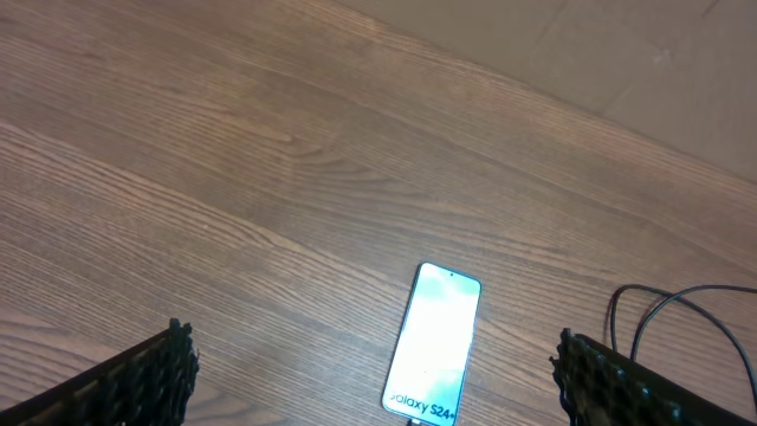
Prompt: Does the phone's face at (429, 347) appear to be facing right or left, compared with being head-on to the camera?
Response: right

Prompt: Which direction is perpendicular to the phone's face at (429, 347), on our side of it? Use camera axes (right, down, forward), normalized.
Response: x=0.16, y=-0.38, z=-0.91

